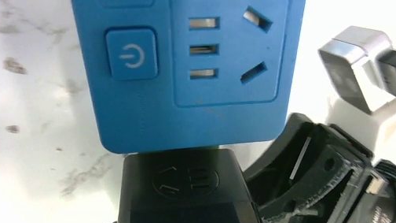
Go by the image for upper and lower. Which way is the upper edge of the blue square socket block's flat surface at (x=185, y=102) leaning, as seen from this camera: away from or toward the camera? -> Toward the camera
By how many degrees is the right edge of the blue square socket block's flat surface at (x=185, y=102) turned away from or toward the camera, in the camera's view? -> Away from the camera by 10°
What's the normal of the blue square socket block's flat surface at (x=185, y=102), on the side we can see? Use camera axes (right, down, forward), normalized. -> x=0.19, y=0.38, z=-0.90
